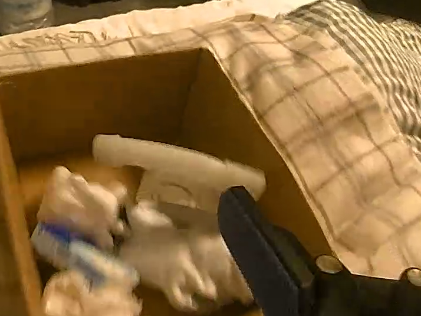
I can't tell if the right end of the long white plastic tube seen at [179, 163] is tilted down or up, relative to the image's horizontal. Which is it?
down

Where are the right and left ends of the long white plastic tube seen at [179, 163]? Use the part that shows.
[266, 183] and [93, 141]

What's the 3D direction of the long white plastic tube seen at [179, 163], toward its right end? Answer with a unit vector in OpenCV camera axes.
x=0.97, y=0.23, z=0.04

